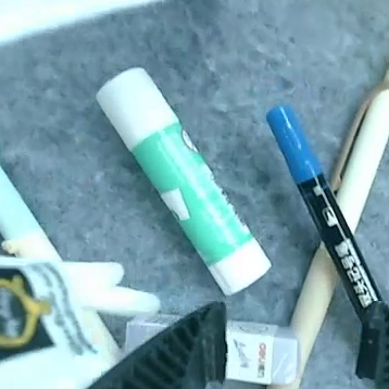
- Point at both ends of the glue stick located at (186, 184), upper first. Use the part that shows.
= (117, 75) and (250, 284)
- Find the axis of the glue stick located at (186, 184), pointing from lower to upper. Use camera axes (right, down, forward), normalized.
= [-0.53, -0.84, 0.07]
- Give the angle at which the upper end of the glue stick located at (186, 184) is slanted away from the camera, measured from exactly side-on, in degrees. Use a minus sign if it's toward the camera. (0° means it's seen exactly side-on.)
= 6
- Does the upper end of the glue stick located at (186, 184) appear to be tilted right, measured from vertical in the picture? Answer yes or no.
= no
